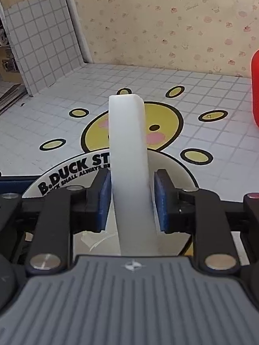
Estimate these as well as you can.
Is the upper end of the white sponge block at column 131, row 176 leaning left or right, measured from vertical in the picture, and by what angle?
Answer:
4° left
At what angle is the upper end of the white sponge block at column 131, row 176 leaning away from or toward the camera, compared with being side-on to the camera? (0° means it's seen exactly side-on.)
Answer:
13° toward
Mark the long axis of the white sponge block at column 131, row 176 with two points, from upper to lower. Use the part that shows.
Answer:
column 125, row 94 and column 137, row 257
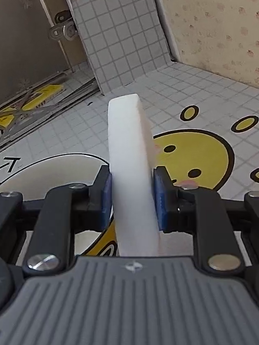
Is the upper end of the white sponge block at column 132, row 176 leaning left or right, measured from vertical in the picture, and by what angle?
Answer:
5° left
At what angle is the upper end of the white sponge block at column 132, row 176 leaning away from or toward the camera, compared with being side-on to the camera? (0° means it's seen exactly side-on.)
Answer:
31° away
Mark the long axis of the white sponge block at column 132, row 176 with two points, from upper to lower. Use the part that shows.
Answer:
column 126, row 95 and column 140, row 257
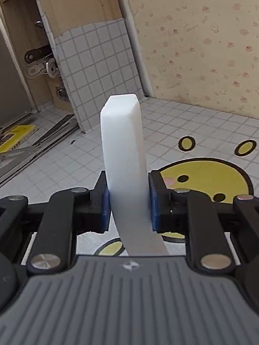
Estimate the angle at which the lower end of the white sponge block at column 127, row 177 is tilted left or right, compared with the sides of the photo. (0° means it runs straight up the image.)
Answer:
7° right
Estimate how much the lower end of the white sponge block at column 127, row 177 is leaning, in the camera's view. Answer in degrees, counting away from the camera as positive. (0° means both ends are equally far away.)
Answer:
19
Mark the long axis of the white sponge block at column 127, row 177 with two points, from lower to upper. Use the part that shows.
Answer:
column 137, row 259 and column 118, row 94
